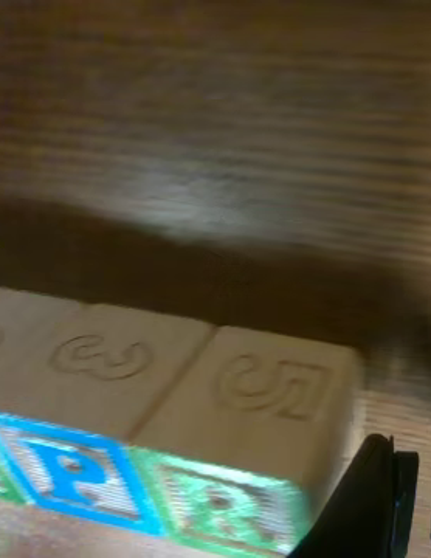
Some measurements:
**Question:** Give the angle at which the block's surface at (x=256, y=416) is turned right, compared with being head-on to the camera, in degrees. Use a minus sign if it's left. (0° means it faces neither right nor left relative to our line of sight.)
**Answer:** -10

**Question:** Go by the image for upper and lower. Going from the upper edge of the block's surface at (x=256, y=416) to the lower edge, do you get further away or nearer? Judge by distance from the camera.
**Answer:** Nearer.

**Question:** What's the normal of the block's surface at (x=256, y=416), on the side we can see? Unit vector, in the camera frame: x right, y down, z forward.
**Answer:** x=-0.16, y=-0.77, z=-0.62

